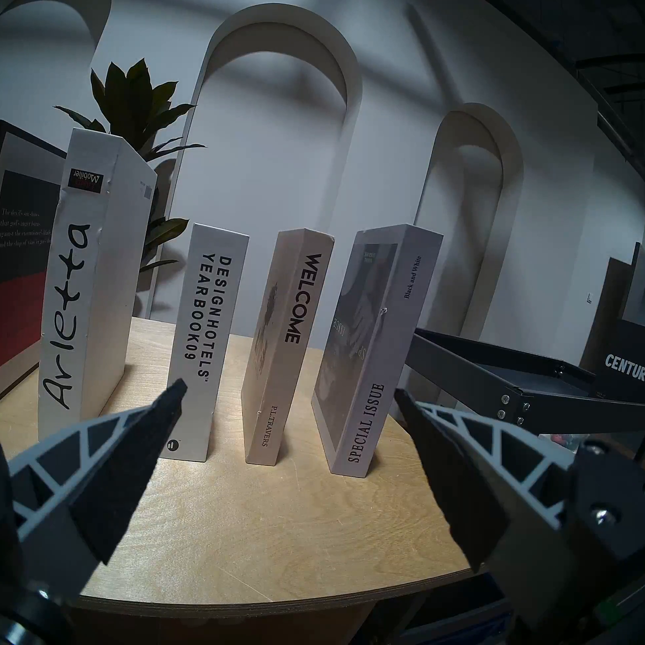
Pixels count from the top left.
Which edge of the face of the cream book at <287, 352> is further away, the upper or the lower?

lower

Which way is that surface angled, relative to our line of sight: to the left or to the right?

right

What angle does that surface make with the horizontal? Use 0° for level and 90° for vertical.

90°

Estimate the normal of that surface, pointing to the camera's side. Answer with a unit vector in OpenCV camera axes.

x=0.26, y=0.25, z=-0.93

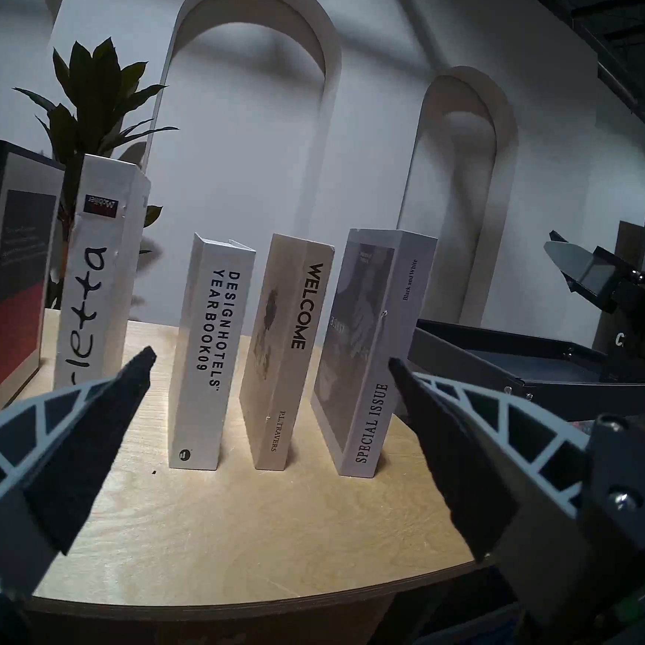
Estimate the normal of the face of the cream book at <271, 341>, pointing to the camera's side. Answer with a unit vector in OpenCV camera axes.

x=-0.92, y=-0.14, z=-0.38

